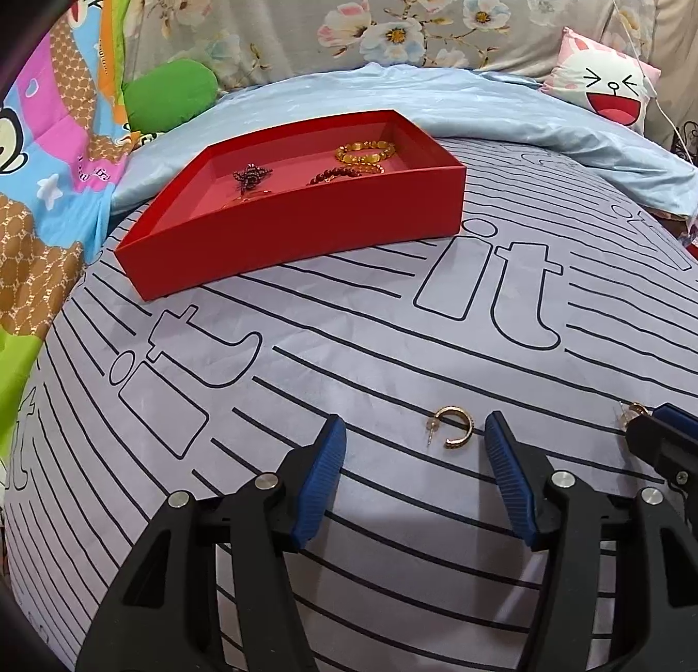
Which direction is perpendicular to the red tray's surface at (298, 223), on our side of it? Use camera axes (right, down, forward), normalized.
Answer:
(0.12, 0.77, -0.62)
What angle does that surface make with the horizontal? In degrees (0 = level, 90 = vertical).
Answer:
89°
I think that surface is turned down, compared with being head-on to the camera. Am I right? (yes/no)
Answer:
yes
